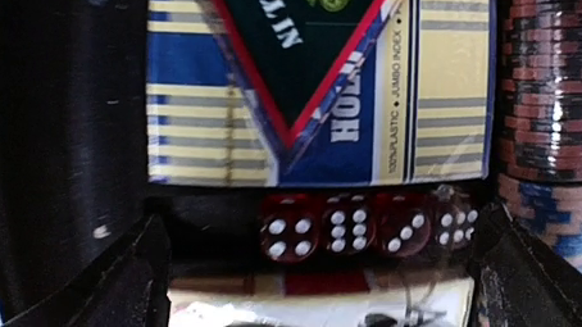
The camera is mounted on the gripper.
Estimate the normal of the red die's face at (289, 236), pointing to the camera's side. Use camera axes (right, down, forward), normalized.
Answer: x=0.07, y=0.26, z=-0.96
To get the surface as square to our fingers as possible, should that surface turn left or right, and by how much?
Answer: Turn it left by 9°.
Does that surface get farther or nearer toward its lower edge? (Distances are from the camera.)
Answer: Farther.
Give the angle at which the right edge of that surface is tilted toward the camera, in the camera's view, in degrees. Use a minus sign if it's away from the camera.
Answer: -4
